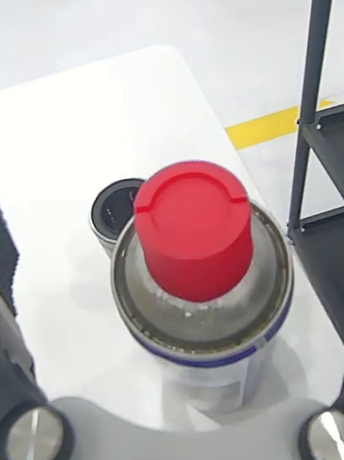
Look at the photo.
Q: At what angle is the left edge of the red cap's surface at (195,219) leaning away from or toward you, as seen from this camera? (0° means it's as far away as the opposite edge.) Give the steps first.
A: Normal (right, down, forward): x=-0.17, y=-0.46, z=-0.87
Result: 8° away from me.
